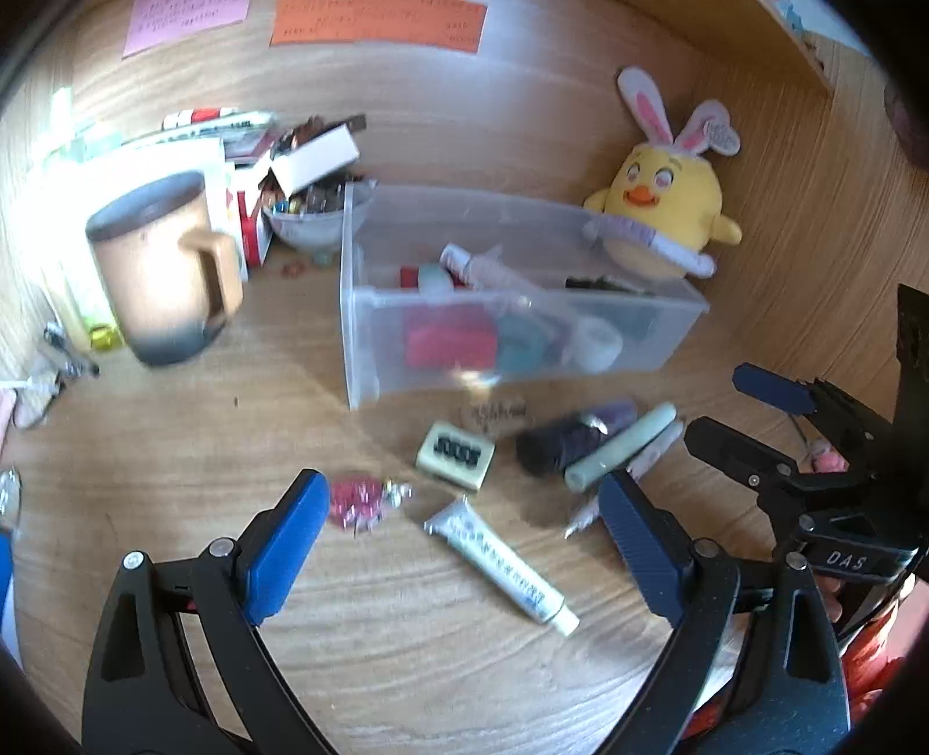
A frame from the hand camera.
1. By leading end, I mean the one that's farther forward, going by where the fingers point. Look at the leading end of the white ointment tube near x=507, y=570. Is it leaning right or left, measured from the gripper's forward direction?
left
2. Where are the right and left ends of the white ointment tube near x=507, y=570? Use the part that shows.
x=574, y=629 and x=443, y=506
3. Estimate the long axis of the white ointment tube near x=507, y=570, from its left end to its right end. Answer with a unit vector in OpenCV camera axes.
[0.68, 0.57, -0.47]
